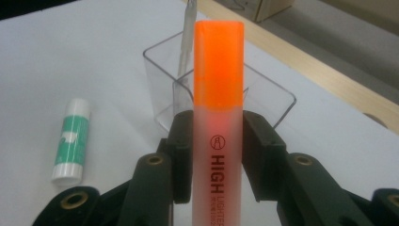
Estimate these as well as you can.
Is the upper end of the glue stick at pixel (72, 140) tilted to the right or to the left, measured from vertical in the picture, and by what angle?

8° right.

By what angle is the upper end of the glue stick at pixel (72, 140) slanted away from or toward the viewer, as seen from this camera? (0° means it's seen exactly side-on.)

30° away.

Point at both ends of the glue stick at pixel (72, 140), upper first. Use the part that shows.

(78, 98) and (66, 185)

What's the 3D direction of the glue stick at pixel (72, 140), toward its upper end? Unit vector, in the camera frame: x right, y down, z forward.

[-0.22, -0.81, 0.55]

